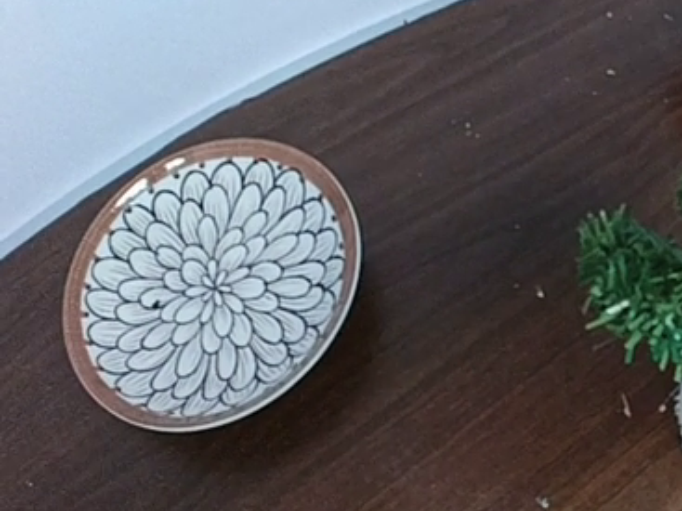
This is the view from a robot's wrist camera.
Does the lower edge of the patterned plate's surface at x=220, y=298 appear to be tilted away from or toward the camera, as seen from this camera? toward the camera
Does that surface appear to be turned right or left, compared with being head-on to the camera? left
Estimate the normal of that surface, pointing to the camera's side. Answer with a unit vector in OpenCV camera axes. [-0.19, -0.53, -0.83]
